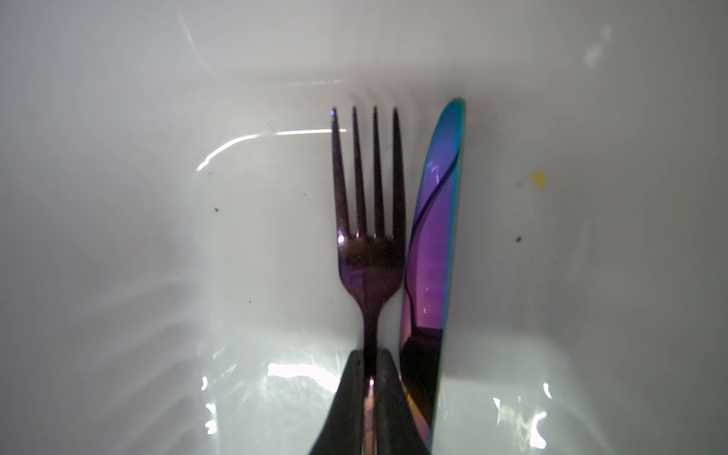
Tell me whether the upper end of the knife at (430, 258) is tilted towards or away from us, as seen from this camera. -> towards us
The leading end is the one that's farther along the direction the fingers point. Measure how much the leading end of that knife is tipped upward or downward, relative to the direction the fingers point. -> 74 deg upward
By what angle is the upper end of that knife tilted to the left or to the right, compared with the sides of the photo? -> 8 deg to the right
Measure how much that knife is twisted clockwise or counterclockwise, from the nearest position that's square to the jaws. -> 6 deg clockwise
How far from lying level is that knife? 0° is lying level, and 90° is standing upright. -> 2 deg
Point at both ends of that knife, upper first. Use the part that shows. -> (452, 99) and (406, 439)
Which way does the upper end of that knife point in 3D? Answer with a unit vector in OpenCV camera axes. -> (0.09, -0.97, -0.21)
